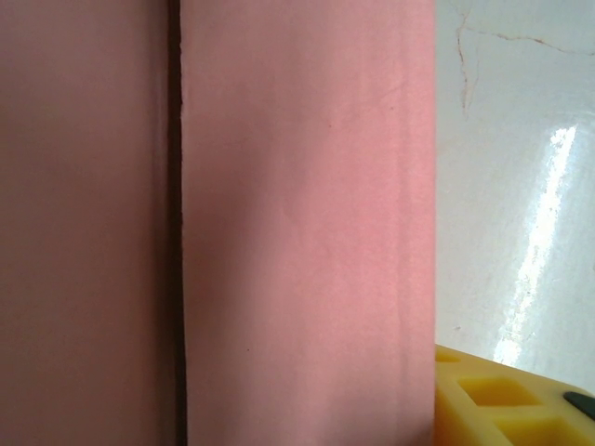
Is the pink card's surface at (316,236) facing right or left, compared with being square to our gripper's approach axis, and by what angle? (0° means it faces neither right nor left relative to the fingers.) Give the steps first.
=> Normal (right, down, forward): x=0.05, y=0.02, z=-1.00
Fingers: x=0.01, y=-0.43, z=0.90
Result: 4 degrees right
